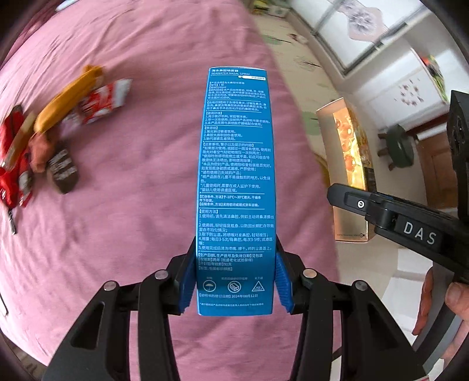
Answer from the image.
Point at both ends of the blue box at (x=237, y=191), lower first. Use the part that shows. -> (x=234, y=317) and (x=239, y=66)
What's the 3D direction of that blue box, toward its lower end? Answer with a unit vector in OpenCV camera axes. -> x=-0.02, y=0.98, z=-0.17
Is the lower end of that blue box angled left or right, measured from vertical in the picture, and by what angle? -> 1° left
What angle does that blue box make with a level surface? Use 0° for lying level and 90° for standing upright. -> 1°
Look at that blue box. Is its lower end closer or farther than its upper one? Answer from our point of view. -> closer
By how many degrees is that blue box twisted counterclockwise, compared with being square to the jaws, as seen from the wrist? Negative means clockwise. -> -1
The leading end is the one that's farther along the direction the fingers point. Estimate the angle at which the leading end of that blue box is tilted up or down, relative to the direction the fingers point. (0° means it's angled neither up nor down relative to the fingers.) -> 66° up
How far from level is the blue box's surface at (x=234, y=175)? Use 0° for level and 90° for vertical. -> 9°
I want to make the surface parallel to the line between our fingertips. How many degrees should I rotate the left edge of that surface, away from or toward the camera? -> turn it 3° away from the camera
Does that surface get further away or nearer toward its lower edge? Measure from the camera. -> nearer
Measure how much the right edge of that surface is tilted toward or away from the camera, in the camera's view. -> 4° away
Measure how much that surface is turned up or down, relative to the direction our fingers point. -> 23° up
